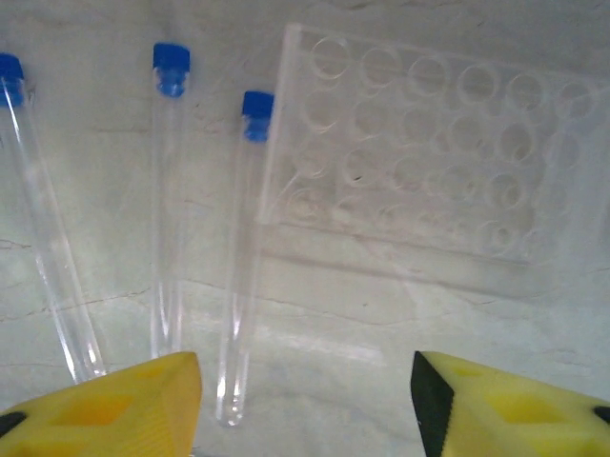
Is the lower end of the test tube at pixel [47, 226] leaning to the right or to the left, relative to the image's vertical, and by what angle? Right by 15°
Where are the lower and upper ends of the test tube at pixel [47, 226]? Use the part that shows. [87, 380] and [1, 53]
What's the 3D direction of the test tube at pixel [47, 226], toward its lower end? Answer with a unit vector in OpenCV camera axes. x=0.17, y=0.98, z=0.12
